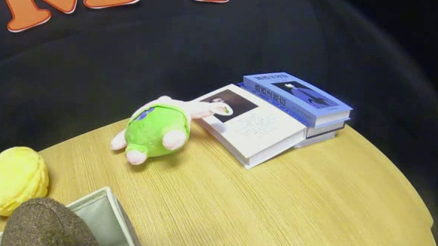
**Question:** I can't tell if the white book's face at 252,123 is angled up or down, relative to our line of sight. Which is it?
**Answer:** Up

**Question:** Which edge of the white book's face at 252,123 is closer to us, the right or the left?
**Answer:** Right

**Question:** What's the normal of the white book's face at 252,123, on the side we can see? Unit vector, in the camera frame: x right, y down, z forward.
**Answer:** (-0.20, -0.77, -0.61)

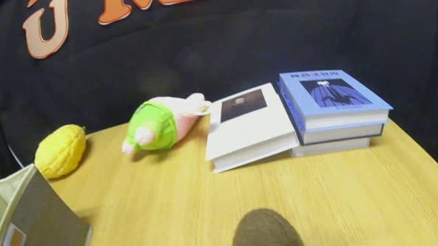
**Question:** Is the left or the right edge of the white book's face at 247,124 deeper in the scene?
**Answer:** Left

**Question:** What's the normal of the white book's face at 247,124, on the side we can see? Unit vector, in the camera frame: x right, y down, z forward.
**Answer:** (-0.44, -0.79, -0.44)

